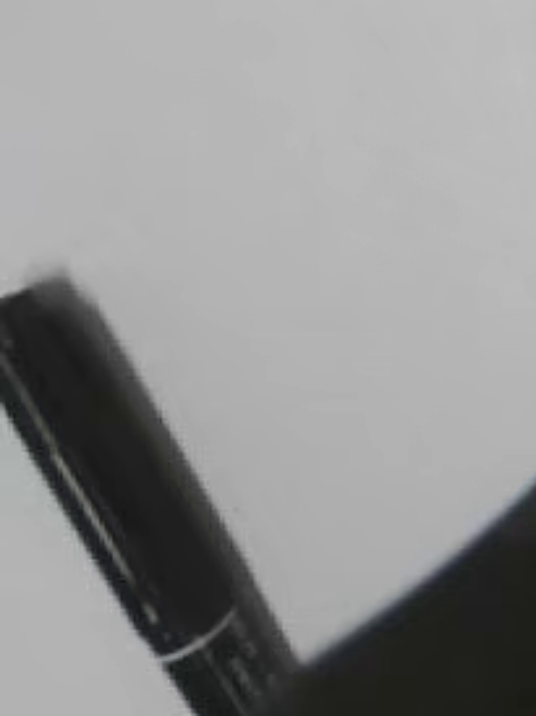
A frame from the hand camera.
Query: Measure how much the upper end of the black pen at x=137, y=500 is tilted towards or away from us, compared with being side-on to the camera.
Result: towards by 14°
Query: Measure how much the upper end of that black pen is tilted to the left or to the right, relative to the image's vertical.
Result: left by 29°
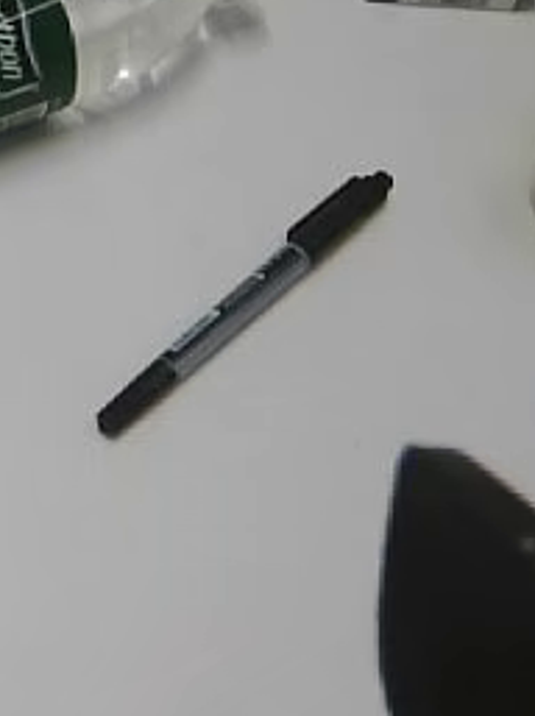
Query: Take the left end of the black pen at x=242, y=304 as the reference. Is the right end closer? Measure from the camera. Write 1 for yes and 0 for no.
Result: 0
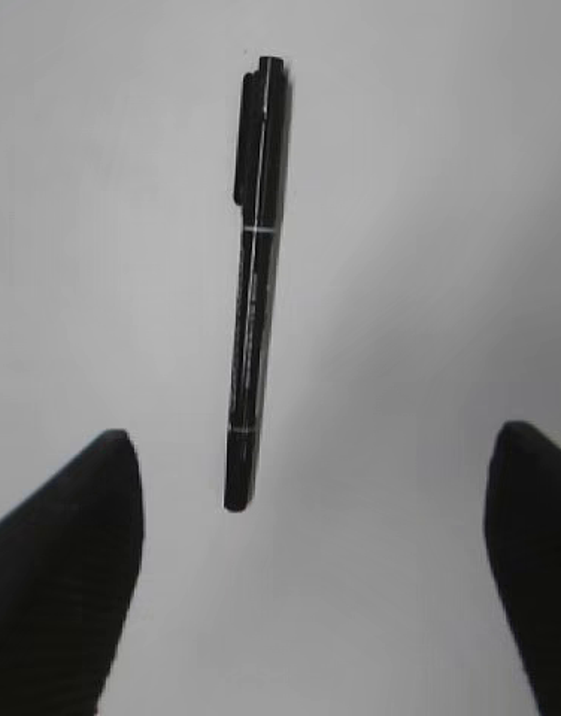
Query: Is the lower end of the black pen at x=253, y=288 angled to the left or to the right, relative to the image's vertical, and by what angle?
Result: left by 4°
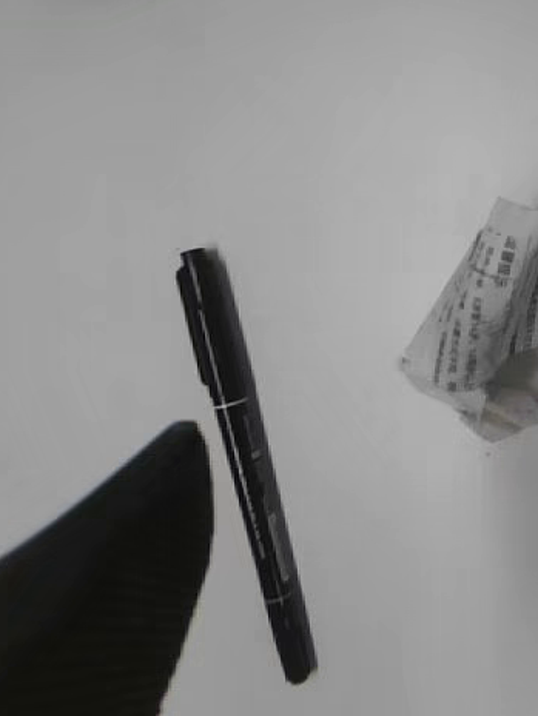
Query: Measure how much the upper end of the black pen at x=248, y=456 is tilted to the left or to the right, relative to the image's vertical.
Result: left by 14°
